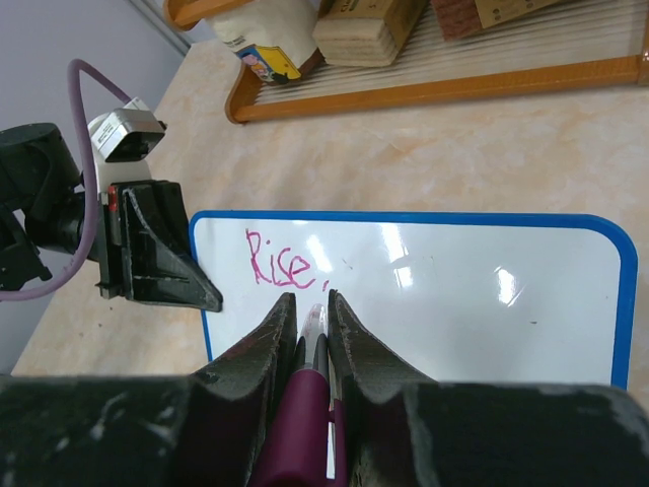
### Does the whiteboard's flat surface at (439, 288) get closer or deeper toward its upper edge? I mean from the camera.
Closer

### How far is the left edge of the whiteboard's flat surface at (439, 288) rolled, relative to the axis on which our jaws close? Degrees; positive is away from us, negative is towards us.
35

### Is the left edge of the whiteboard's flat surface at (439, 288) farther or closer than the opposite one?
Farther

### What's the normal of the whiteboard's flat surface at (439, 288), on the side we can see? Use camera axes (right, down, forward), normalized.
[-0.56, 0.21, -0.80]

